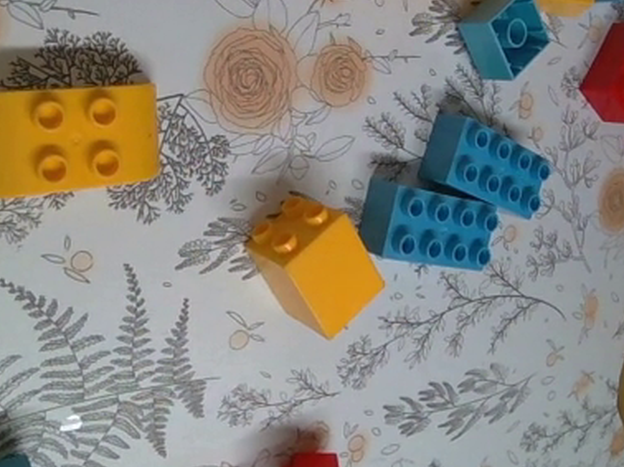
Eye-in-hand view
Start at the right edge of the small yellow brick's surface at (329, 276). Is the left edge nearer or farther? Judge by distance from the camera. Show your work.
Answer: Normal (right, down, forward): [0.54, 0.23, -0.81]
Result: nearer
